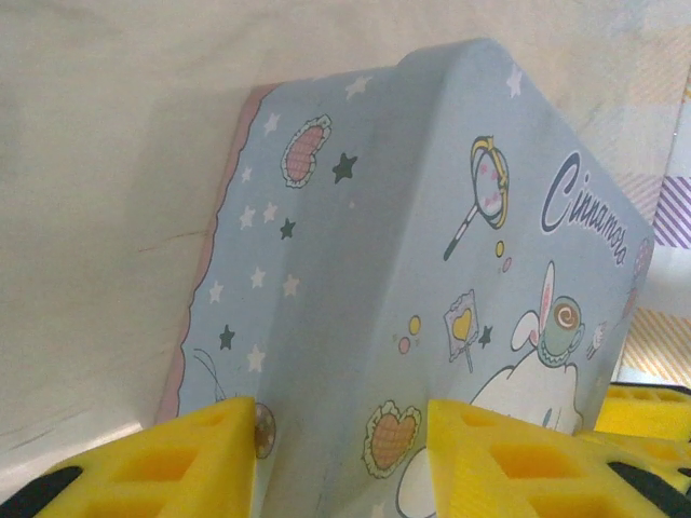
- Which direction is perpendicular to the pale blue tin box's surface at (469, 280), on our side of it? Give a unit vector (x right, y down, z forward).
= x=0.66, y=0.20, z=-0.72
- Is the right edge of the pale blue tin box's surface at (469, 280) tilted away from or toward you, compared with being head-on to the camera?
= Away.
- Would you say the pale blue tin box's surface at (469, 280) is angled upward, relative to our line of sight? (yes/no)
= No.
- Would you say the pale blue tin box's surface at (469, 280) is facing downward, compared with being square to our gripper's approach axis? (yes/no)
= No.
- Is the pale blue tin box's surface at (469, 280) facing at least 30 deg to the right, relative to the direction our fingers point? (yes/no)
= Yes.
